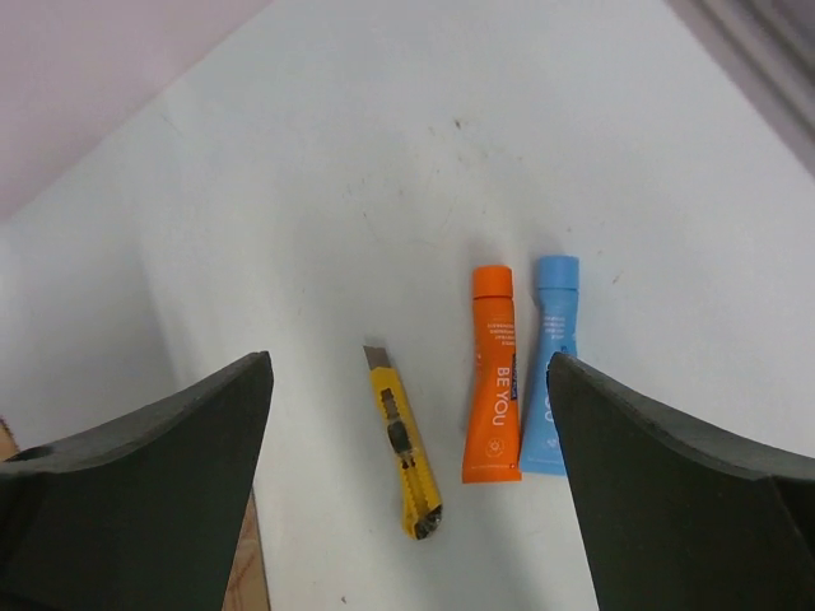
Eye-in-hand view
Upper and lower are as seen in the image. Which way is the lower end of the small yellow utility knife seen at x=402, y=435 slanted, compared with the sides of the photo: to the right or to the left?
to the right
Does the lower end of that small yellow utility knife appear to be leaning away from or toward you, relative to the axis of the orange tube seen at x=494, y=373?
toward me
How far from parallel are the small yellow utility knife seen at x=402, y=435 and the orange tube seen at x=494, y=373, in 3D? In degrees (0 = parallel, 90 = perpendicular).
25°
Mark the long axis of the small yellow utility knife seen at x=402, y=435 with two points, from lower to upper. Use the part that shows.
x=434, y=535 and x=373, y=344
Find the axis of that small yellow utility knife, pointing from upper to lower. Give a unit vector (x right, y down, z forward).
x=0.31, y=0.88, z=-0.36
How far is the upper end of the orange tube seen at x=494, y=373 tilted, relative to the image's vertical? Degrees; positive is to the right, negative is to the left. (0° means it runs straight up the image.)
1
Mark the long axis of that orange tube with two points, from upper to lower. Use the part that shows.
x=495, y=266 and x=492, y=484
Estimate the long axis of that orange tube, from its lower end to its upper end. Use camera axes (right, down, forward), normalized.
x=0.04, y=-0.99, z=0.13
